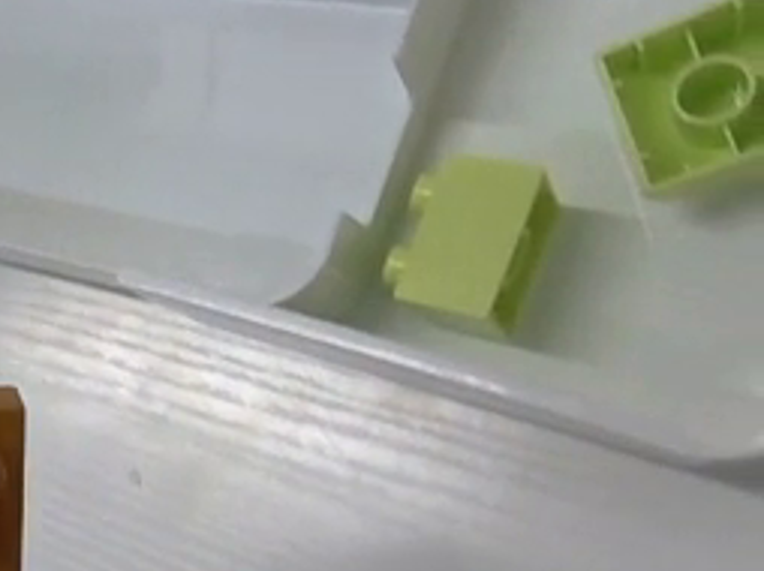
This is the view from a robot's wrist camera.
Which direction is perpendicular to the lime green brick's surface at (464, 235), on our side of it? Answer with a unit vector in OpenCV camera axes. (-0.20, -0.20, -0.96)
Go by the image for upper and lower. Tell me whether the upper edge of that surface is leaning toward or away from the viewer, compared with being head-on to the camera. away from the viewer
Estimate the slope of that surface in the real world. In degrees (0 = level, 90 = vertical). 2°
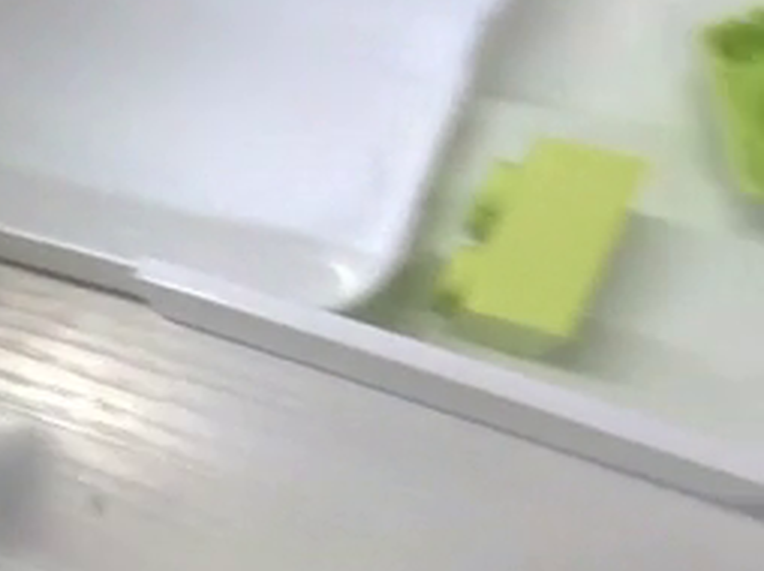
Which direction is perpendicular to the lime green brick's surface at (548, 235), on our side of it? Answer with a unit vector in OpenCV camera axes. (0.04, -0.19, -0.98)
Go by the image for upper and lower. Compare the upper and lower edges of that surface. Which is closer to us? the lower edge
